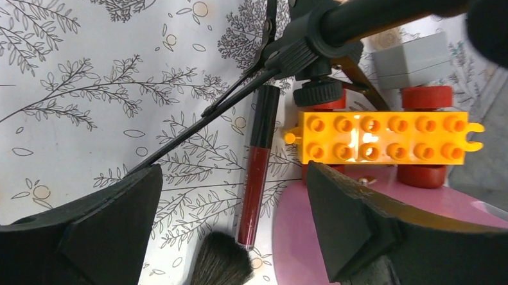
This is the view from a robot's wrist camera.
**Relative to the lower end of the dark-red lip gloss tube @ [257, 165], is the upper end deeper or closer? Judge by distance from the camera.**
Closer

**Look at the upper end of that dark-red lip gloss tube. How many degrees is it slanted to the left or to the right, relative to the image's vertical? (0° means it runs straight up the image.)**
To the right by 9°

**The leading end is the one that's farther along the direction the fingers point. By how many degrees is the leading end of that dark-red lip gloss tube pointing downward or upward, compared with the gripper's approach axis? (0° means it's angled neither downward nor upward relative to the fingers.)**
Upward by 44°

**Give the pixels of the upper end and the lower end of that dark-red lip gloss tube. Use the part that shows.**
[269, 85] and [244, 249]

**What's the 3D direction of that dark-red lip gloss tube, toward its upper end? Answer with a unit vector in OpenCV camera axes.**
(0.15, -0.98, -0.09)

